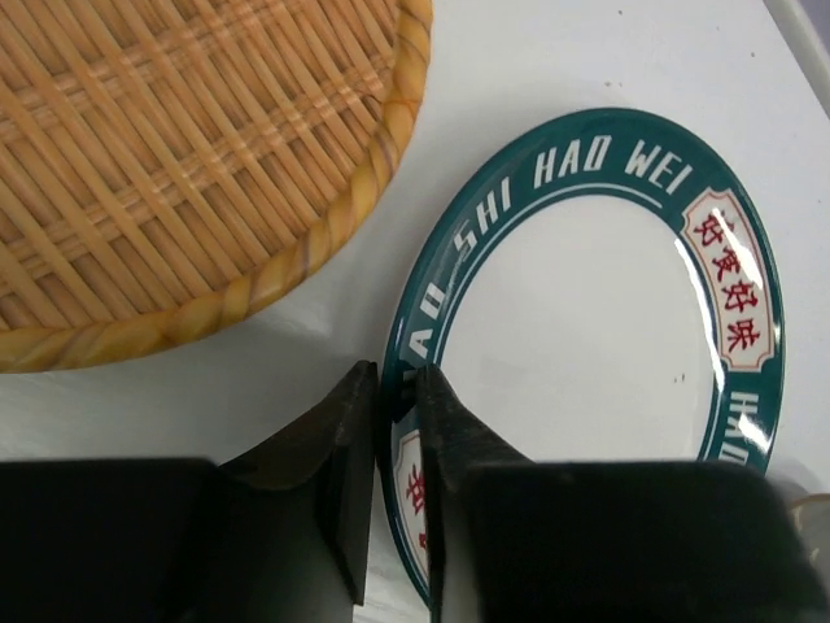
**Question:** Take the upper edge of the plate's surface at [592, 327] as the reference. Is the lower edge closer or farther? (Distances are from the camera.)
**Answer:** Farther.

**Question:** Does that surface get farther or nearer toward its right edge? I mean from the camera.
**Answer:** Farther.

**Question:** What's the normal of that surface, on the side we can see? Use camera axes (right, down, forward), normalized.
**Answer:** (0.43, 0.08, -0.90)

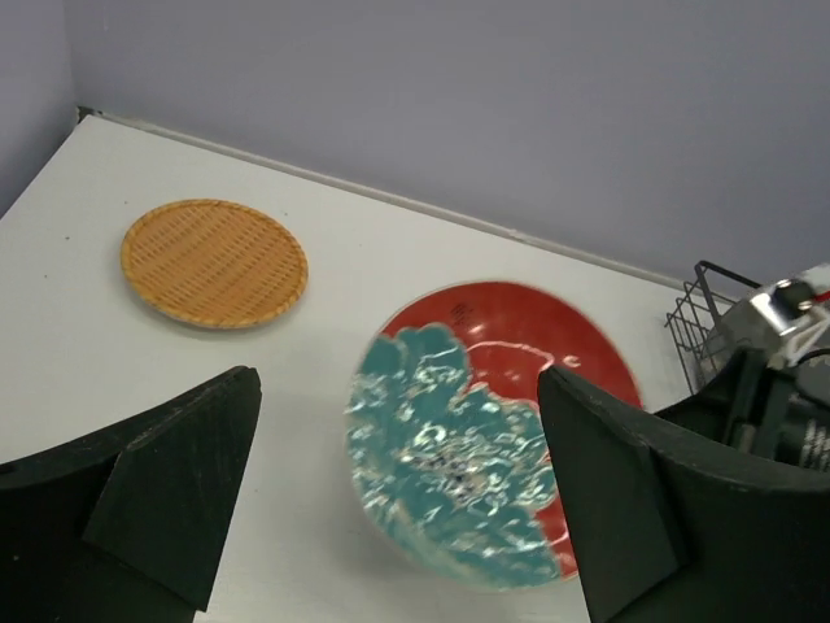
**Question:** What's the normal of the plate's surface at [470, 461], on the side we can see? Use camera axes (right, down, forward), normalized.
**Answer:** (0.06, -0.38, -0.92)

